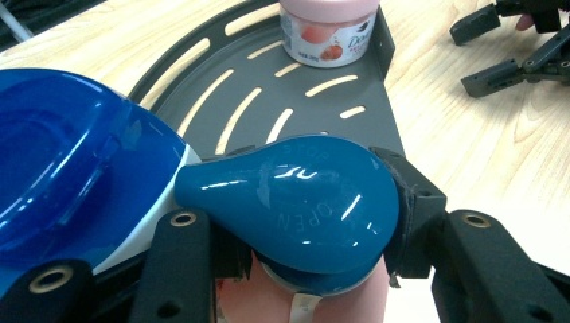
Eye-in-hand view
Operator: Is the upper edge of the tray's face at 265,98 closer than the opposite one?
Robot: no
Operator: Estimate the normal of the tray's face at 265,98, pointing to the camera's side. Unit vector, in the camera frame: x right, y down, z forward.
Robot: (-0.03, -0.51, -0.86)
